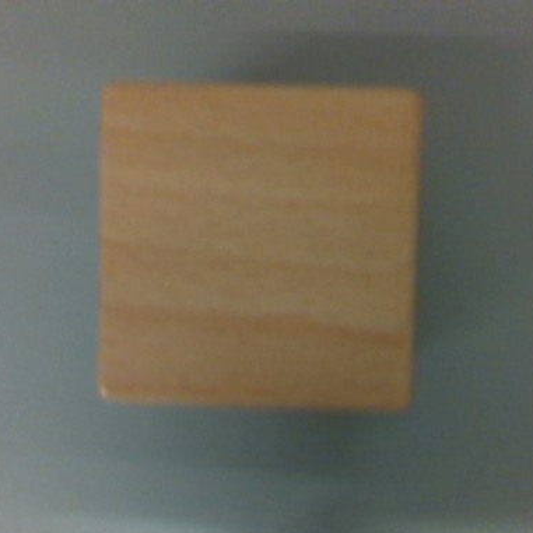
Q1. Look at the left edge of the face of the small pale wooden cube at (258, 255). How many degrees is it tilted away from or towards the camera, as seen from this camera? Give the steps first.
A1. Normal (right, down, forward): x=-0.03, y=-0.03, z=-1.00
Result: Away by 2 degrees

